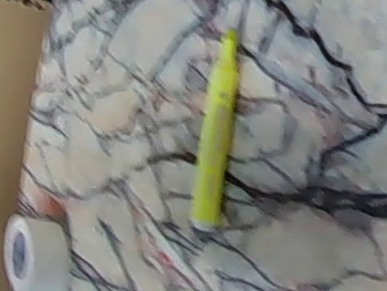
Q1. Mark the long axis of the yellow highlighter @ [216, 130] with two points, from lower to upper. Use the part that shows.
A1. [204, 231] and [231, 30]

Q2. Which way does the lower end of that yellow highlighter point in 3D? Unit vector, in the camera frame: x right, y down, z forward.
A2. (-0.16, 0.99, -0.03)

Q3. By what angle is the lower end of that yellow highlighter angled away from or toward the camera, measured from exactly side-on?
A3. 3° toward

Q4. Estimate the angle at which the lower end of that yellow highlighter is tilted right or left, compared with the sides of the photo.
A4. 8° left

